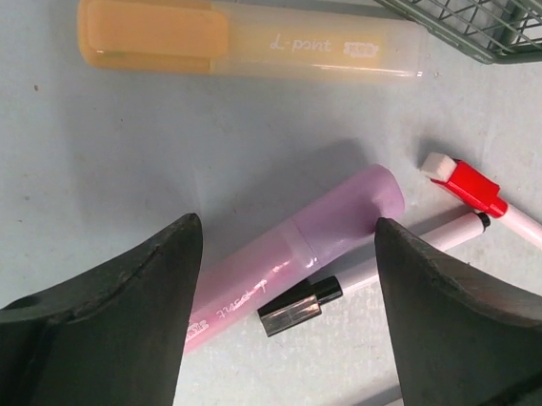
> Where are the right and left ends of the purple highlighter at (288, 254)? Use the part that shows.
(395, 178) and (174, 334)
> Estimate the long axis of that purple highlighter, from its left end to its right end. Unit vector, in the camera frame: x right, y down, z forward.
(0.82, -0.57, 0.04)
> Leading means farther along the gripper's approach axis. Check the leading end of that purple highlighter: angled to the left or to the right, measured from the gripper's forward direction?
Right
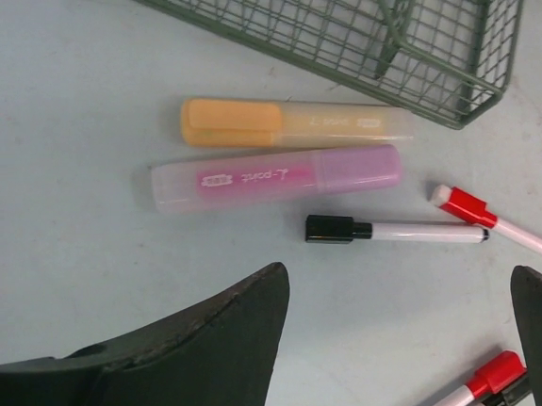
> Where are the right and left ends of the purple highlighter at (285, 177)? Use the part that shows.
(400, 162) and (154, 193)
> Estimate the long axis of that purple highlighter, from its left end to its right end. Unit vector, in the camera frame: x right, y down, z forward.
(0.99, -0.16, 0.03)
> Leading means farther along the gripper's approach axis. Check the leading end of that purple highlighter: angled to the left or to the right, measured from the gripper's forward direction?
Right
